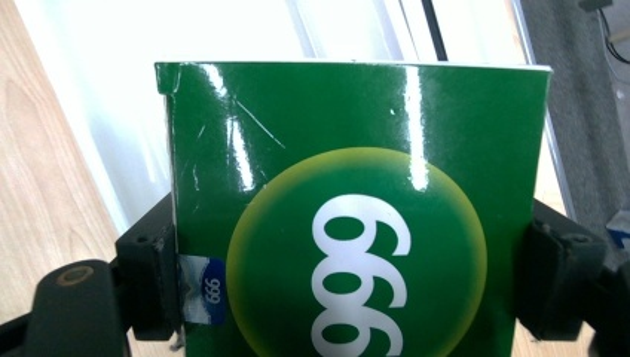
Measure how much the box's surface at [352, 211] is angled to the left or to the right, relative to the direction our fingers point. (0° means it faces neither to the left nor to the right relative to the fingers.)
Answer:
0°
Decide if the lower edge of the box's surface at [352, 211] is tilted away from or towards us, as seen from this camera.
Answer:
away from us
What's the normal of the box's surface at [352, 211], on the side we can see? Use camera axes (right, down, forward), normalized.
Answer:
x=0.00, y=0.19, z=-0.98
